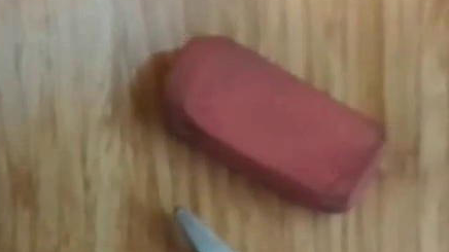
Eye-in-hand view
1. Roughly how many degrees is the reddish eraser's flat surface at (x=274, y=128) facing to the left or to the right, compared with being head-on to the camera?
32° right
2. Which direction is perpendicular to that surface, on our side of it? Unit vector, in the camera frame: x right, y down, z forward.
(0.48, -0.03, -0.88)
